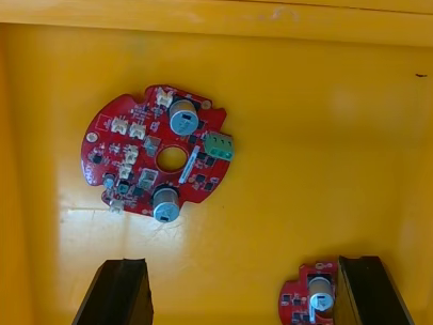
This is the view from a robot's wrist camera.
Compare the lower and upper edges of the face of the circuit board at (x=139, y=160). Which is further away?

lower

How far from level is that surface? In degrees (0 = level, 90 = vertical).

10 degrees

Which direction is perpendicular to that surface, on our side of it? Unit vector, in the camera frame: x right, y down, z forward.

[0.17, 0.55, -0.82]

